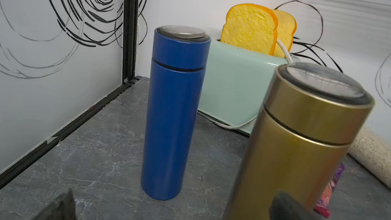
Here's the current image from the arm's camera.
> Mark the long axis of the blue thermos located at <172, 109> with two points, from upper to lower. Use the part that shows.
<185, 26> and <158, 200>
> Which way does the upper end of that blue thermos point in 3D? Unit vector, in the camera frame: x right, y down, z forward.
x=0.19, y=-0.83, z=-0.53
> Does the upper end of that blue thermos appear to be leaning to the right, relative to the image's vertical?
Yes.
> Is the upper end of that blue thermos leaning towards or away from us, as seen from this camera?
Towards us.
